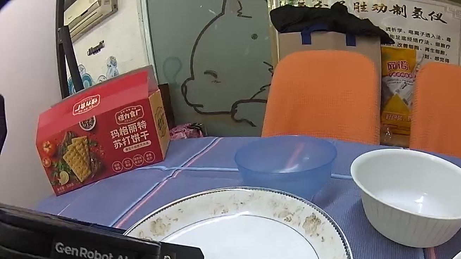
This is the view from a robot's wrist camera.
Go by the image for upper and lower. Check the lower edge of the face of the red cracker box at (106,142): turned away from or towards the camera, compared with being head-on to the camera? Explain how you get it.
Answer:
Normal (right, down, forward): (0.11, 0.22, -0.97)
Result: away
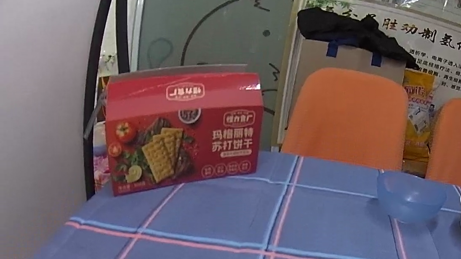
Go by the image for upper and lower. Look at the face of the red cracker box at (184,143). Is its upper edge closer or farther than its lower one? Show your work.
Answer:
Normal (right, down, forward): (0.27, 0.25, -0.93)
Result: closer
